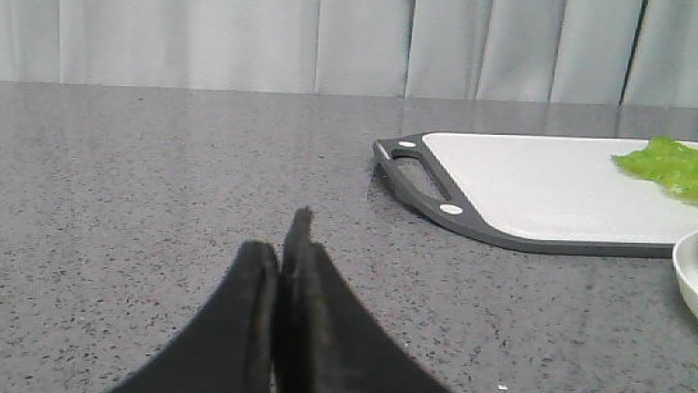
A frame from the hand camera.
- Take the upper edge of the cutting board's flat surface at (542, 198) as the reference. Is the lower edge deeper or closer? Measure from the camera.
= closer
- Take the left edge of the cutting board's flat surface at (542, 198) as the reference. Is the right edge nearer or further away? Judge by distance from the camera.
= further away
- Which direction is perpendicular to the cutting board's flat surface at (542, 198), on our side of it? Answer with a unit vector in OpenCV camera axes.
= [0.08, -0.93, -0.36]
